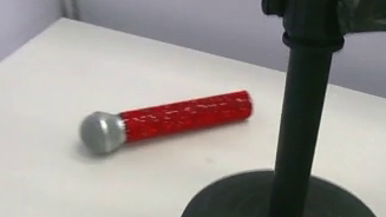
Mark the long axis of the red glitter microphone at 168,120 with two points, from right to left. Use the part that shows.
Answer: 252,104 and 81,138
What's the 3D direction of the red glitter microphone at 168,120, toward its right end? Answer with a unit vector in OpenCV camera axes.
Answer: [0.90, -0.18, 0.40]
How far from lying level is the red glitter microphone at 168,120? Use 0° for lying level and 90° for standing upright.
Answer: 3°
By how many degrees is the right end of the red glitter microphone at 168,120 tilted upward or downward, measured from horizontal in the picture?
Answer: 11° upward
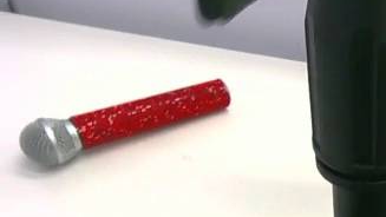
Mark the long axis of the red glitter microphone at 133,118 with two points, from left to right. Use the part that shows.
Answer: 22,150 and 227,90
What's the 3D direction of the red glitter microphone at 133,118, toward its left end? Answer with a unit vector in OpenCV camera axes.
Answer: [-0.87, 0.30, -0.38]
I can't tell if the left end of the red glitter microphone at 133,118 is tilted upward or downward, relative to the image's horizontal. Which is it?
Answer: downward
